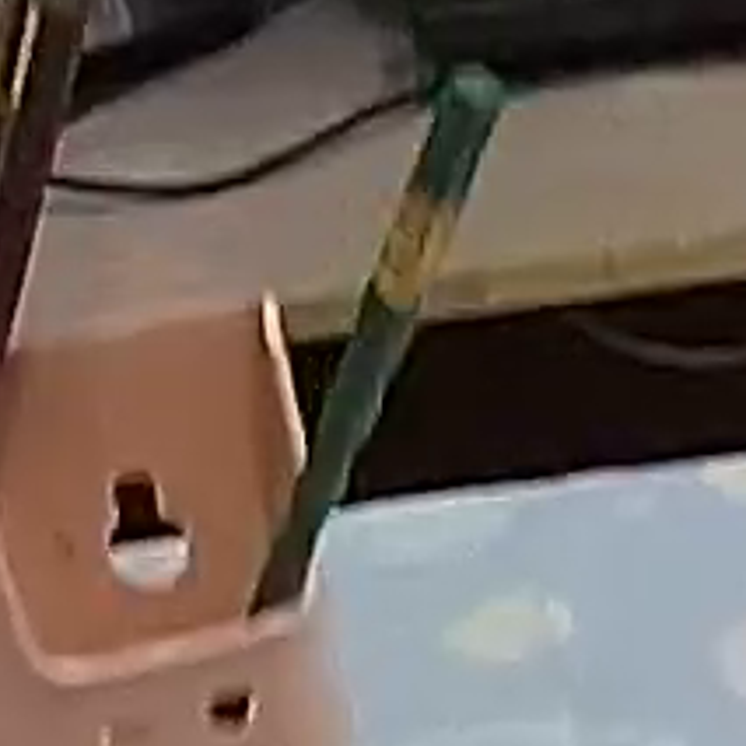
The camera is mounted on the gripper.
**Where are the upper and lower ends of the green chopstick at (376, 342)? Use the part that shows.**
(483, 69) and (267, 616)

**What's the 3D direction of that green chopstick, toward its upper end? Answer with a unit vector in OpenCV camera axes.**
[0.28, -0.70, -0.66]

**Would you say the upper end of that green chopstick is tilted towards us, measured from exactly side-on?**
yep

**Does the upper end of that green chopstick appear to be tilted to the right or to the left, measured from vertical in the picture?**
right

